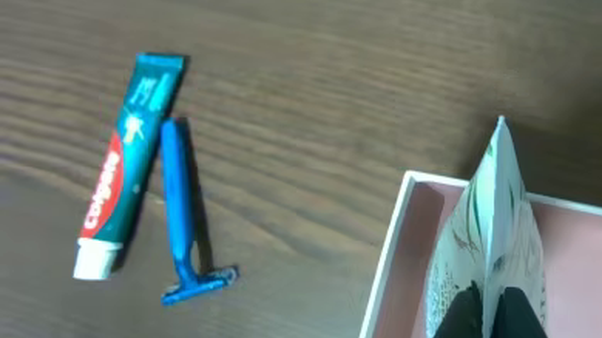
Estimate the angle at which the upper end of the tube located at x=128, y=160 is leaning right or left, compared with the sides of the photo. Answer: 17° right
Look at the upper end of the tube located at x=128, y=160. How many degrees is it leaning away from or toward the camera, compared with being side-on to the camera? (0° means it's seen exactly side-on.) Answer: 8° away
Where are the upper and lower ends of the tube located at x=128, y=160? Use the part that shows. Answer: x=161, y=50 and x=92, y=280
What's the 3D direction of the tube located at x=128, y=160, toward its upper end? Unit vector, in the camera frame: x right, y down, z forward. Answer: [0.18, -0.97, 0.17]
